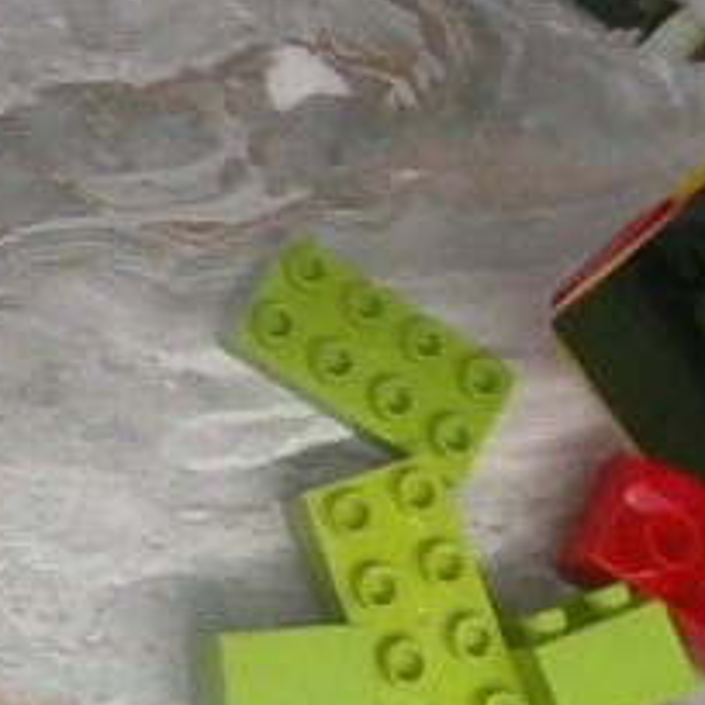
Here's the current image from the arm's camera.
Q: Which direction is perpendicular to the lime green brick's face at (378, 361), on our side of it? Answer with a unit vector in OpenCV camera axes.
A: (0.28, -0.21, -0.94)
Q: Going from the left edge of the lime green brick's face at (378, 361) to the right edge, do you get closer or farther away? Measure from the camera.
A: farther away
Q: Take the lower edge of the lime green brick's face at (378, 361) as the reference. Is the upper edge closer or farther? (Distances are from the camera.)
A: farther
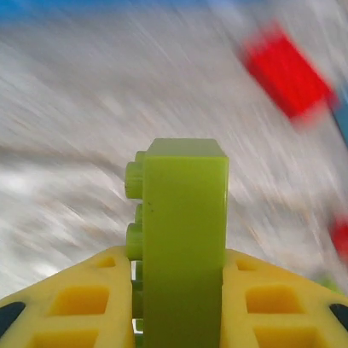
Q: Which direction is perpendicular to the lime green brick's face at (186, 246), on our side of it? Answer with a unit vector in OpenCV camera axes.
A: (-0.01, 0.18, -0.98)
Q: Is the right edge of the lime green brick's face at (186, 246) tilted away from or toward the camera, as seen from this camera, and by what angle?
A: 2 degrees away
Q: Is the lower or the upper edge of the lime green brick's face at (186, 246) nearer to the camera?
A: upper
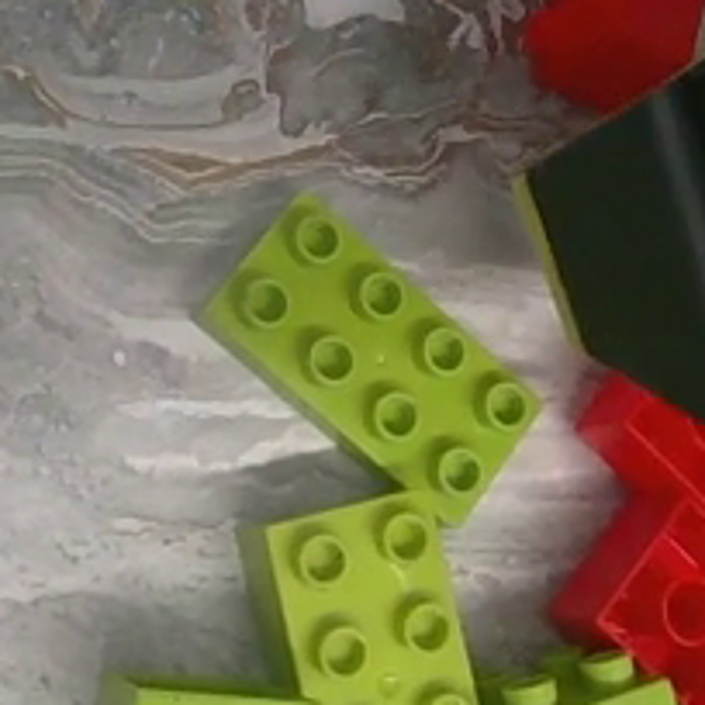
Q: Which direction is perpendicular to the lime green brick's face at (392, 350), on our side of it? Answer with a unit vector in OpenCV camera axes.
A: (0.33, -0.12, -0.94)
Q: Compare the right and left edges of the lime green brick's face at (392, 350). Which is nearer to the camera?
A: left
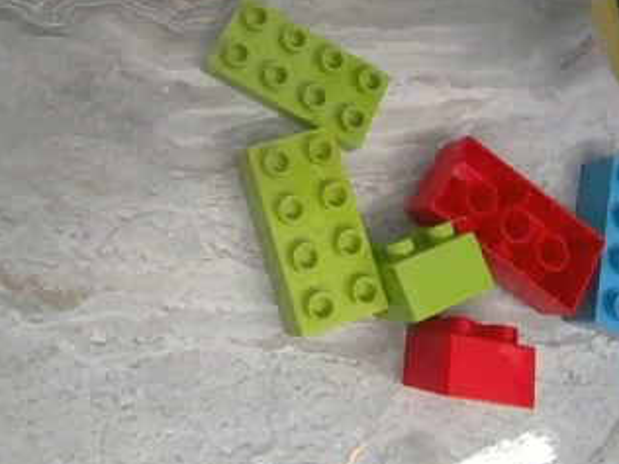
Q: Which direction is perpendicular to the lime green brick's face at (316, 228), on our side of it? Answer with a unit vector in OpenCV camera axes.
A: (0.32, -0.11, -0.94)
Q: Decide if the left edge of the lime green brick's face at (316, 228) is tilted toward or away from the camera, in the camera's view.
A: toward
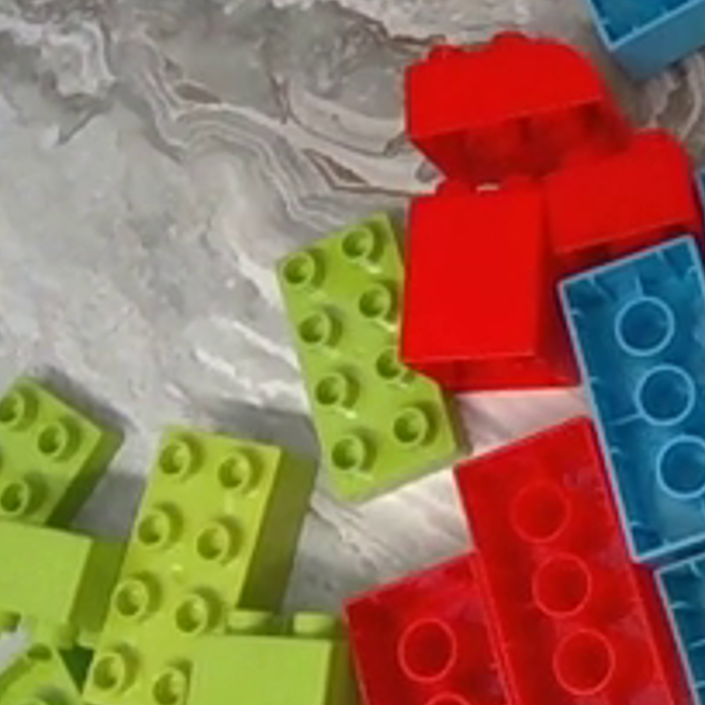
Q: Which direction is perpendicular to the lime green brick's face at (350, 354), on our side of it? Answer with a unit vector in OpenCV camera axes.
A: (-0.45, -0.24, -0.86)
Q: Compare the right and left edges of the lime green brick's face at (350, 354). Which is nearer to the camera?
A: right
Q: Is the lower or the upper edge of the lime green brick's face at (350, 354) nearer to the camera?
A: lower
